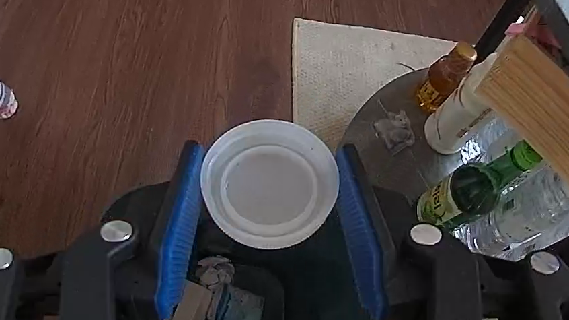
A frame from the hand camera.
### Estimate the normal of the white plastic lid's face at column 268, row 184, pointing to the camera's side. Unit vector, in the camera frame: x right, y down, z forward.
[0.18, -0.22, -0.96]

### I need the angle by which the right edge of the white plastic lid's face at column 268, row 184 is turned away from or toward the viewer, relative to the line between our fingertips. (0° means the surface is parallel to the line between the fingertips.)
7° away from the viewer.

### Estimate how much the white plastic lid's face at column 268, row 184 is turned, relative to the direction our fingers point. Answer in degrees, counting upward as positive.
44

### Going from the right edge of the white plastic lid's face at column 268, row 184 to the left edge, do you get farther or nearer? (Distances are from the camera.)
Nearer.

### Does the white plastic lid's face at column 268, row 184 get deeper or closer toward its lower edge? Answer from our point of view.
Closer.

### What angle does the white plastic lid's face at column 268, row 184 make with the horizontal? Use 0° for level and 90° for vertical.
9°.

